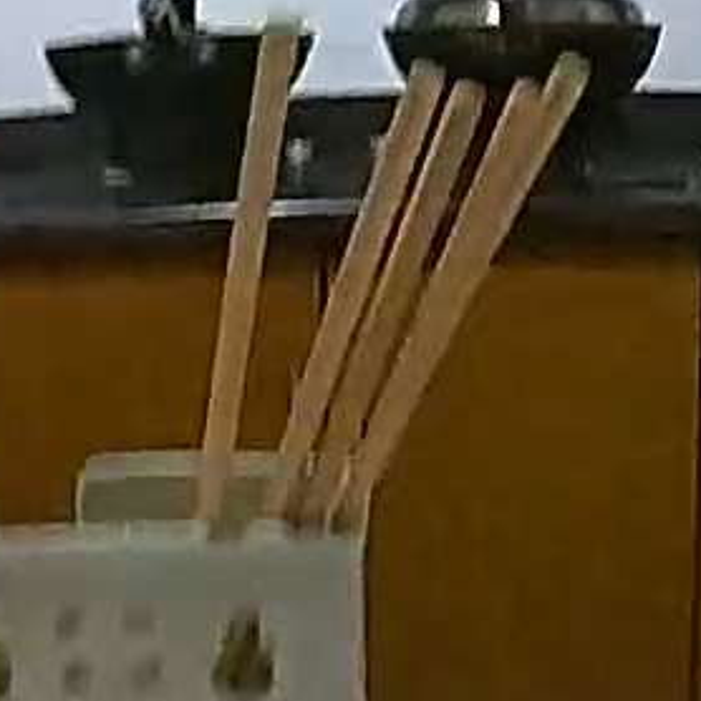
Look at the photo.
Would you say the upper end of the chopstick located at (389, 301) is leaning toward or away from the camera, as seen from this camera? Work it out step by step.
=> Ends: upper (475, 81); lower (306, 523)
Axis, lower to upper (right, down, forward): x=0.29, y=-0.81, z=-0.52
Result: toward the camera
